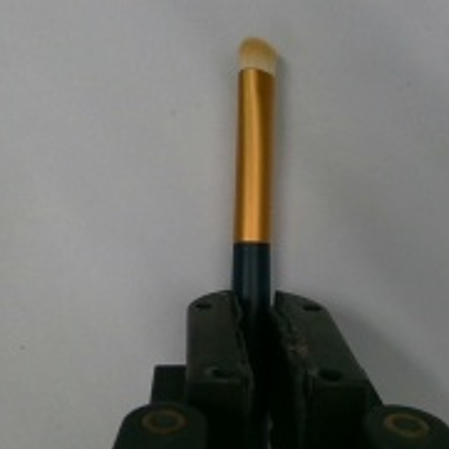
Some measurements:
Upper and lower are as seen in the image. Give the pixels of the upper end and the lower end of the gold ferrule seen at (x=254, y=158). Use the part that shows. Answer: (x=258, y=68) and (x=251, y=242)
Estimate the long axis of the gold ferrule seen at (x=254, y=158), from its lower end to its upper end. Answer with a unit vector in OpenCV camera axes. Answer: [0.03, -0.99, 0.15]
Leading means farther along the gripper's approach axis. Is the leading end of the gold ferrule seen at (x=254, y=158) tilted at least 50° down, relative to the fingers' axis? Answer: no
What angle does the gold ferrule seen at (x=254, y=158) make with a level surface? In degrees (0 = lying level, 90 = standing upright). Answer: 4°
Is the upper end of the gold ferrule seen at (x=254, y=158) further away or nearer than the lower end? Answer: further away
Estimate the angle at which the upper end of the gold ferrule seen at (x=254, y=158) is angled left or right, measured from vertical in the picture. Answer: 2° right
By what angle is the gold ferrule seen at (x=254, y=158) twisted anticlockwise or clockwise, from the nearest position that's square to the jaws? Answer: 2° clockwise
